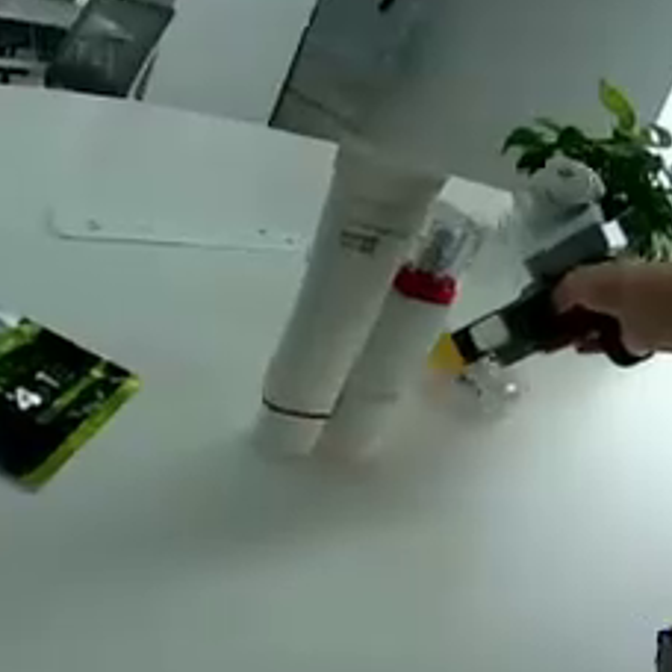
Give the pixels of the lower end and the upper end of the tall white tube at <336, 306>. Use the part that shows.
<278, 453> and <394, 159>
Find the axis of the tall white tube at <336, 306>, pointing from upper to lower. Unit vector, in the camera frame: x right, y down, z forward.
(-0.34, 0.84, 0.42)
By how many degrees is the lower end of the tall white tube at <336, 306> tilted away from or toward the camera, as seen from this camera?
24° away from the camera.
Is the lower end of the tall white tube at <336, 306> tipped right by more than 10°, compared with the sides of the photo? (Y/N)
N
